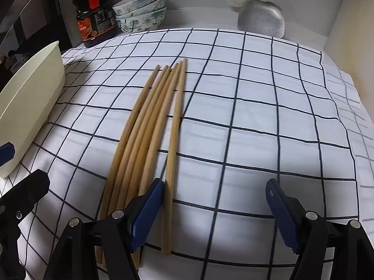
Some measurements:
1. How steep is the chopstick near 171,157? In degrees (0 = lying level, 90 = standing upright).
0°
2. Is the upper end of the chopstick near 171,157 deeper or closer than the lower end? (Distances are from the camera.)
deeper
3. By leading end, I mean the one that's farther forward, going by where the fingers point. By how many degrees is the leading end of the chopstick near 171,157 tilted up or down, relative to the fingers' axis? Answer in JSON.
{"direction": "up", "degrees": 44}
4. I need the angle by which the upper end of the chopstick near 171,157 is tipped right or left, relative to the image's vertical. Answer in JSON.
{"direction": "right", "degrees": 6}
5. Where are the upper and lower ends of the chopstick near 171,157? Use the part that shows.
186,59 and 167,255
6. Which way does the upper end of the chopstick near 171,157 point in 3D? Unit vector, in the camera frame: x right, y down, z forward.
x=0.06, y=-0.84, z=0.54
